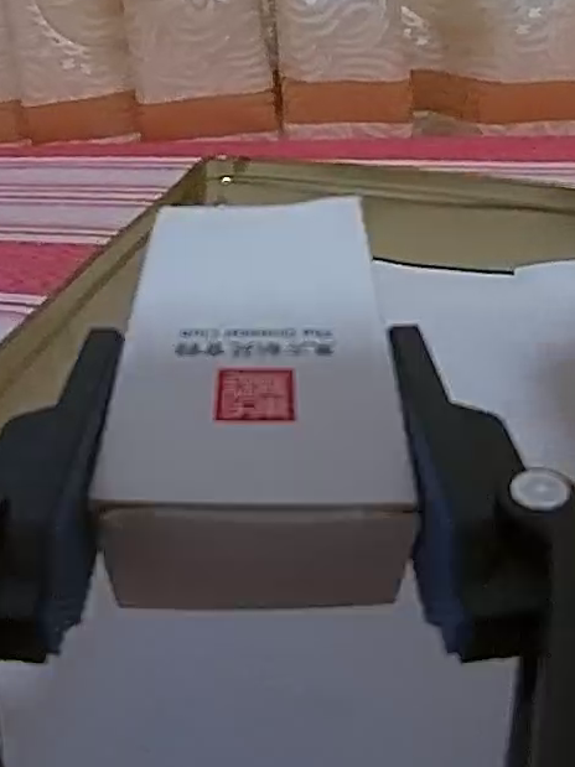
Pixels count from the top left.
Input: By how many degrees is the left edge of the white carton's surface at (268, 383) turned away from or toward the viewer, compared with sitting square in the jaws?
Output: away by 2°
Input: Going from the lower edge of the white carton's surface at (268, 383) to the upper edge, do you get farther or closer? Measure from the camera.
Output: farther
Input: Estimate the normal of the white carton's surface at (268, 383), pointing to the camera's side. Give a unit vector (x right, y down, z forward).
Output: (0.01, -0.73, -0.69)
